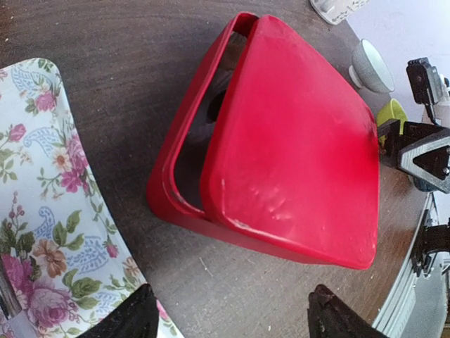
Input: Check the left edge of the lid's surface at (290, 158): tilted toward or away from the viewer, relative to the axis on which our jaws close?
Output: toward
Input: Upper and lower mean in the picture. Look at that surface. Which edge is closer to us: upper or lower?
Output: lower
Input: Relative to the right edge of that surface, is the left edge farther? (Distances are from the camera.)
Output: no
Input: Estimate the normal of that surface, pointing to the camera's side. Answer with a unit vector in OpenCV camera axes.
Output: x=0.50, y=-0.22, z=-0.84
